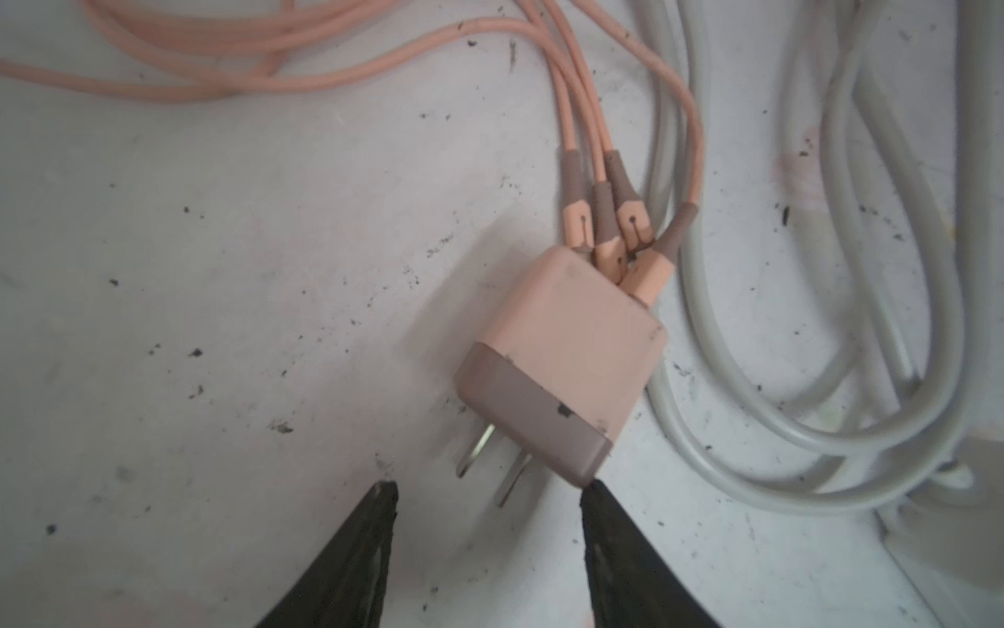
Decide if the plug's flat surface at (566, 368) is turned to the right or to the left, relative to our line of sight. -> Right
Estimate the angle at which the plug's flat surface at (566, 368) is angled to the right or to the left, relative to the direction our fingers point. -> Right by 9°
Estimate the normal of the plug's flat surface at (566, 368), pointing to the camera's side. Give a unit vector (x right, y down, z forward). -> x=0.17, y=-0.10, z=-0.98
